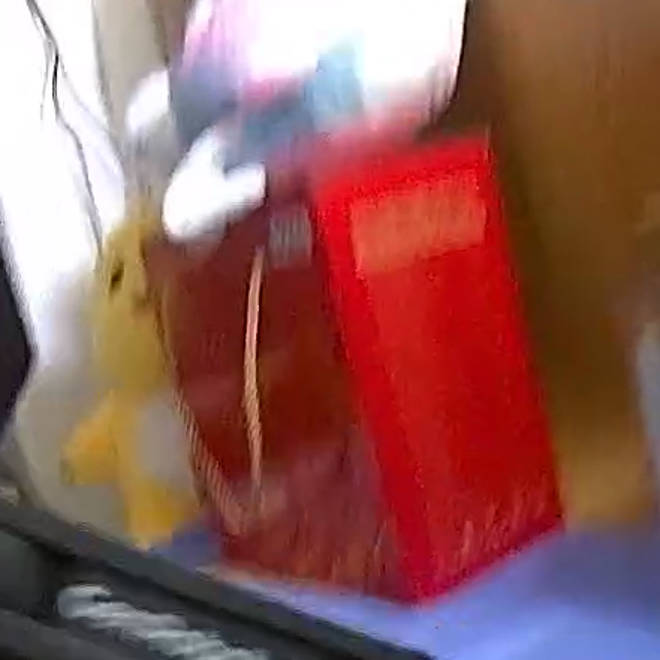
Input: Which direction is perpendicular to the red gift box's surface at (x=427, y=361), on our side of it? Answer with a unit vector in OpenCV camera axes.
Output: x=0.50, y=-0.05, z=-0.86
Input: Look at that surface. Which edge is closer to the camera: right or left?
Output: Left
